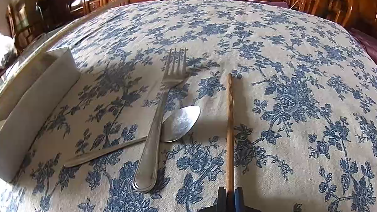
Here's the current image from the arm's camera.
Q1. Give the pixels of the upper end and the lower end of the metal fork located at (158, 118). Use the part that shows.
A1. (183, 47) and (142, 191)

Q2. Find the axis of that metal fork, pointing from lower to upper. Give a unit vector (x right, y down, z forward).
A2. (0.11, -0.68, 0.72)

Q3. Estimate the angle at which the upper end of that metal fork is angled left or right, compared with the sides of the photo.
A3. 16 degrees right

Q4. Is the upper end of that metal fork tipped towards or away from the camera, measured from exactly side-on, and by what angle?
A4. 49 degrees away

